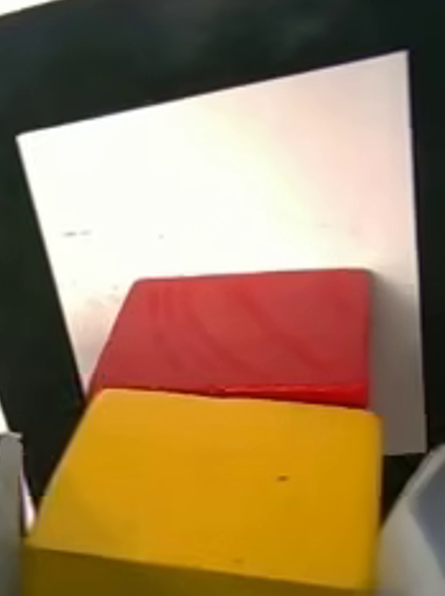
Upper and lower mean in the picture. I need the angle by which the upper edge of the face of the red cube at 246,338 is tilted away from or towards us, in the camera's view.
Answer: 62 degrees away from us
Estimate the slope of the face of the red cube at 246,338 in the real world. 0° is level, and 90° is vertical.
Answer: 89 degrees
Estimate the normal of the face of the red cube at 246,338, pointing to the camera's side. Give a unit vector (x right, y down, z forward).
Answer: [-0.05, -0.90, -0.43]
